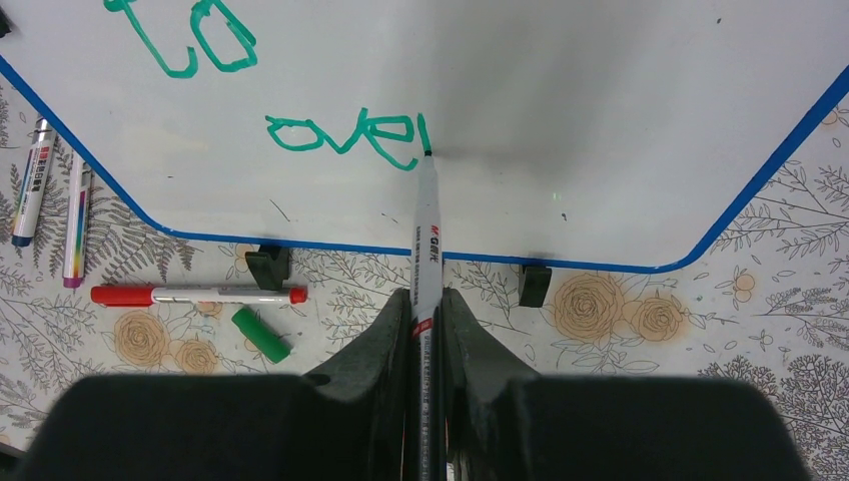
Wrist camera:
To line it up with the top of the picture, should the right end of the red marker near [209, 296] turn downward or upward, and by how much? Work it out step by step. Ends: right [306, 296]; left [91, 295]
Result: 0°
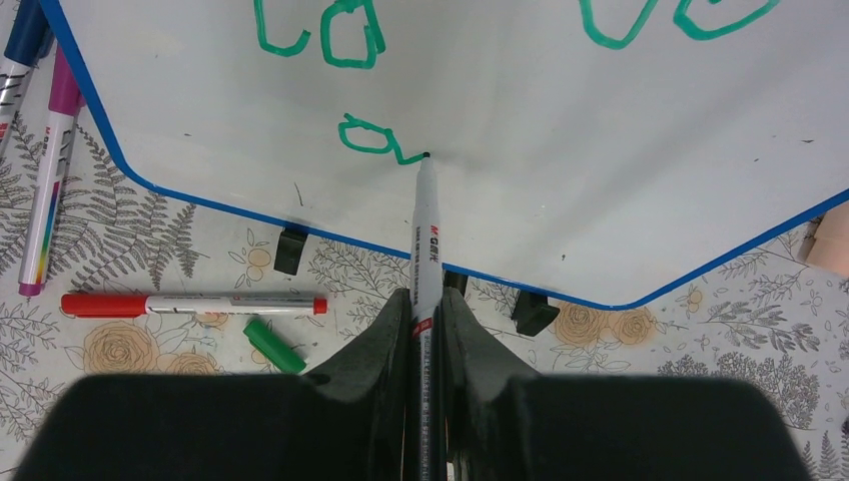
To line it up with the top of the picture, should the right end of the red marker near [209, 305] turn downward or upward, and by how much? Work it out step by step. Ends: right [327, 305]; left [60, 305]
Result: 0°
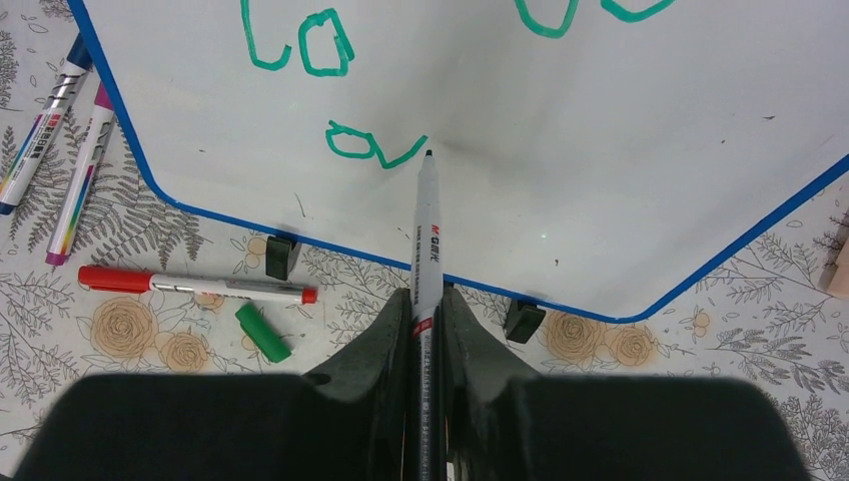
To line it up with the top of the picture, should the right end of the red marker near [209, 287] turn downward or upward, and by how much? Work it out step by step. Ends: right [317, 296]; left [77, 276]
Result: turn it 5° up
